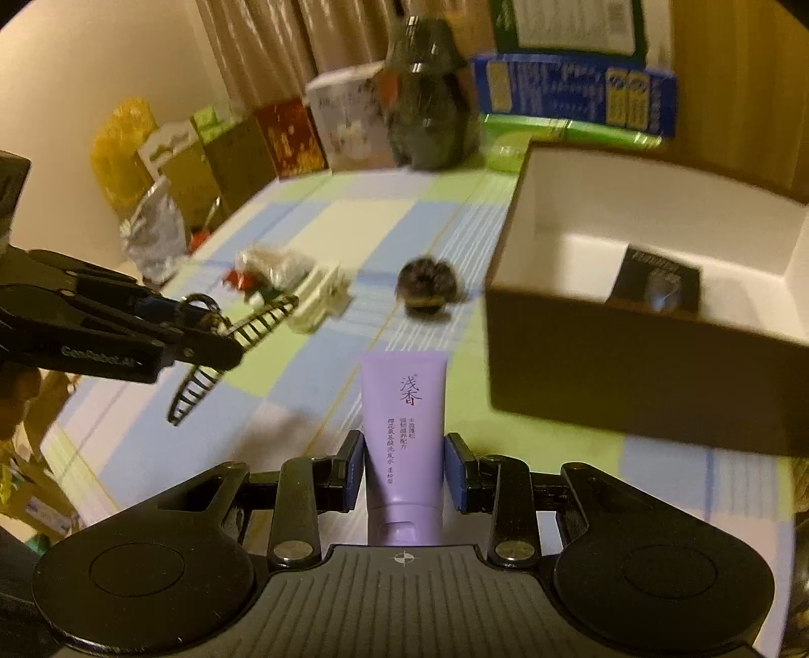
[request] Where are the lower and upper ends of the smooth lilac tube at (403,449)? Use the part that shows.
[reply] (407,546) and (399,351)
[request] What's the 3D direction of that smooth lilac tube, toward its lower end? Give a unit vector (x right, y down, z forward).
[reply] [0.04, 0.93, -0.36]
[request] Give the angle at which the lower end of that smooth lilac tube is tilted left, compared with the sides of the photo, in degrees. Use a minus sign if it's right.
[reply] -2
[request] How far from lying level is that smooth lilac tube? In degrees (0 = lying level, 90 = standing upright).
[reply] 24°
